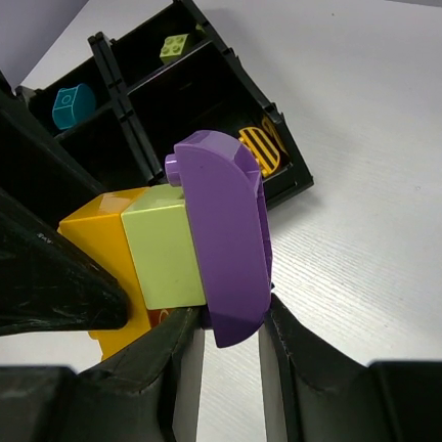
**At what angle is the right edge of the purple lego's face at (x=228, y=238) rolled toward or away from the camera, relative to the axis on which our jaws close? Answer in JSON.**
{"direction": "toward", "degrees": 3}

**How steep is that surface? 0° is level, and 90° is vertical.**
47 degrees.

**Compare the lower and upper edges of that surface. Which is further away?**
The lower edge.

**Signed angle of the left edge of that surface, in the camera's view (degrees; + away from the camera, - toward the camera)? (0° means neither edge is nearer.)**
5

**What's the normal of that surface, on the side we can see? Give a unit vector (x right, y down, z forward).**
[-0.09, 0.31, -0.95]

